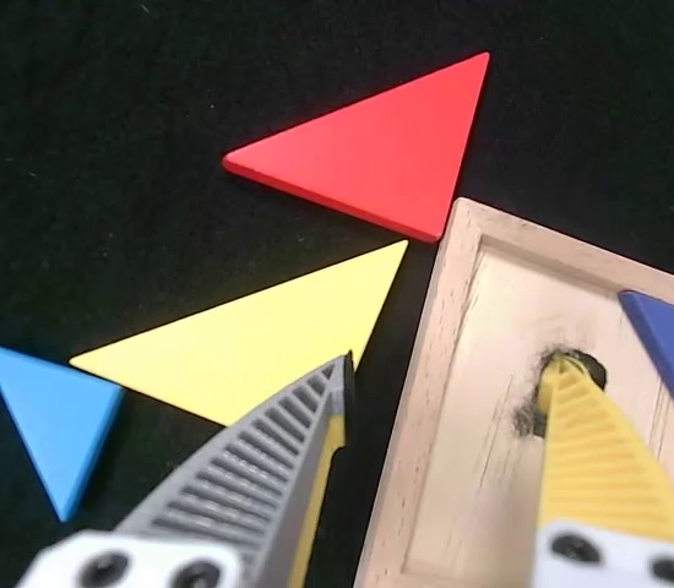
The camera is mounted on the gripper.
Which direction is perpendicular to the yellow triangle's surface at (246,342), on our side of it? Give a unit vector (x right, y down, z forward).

(0.15, -0.11, -0.98)

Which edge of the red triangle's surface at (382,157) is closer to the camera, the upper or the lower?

lower

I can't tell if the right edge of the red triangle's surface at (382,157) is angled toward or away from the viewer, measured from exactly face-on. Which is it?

away

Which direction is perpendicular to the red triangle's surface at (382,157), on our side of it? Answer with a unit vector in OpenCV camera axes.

(0.14, -0.14, -0.98)

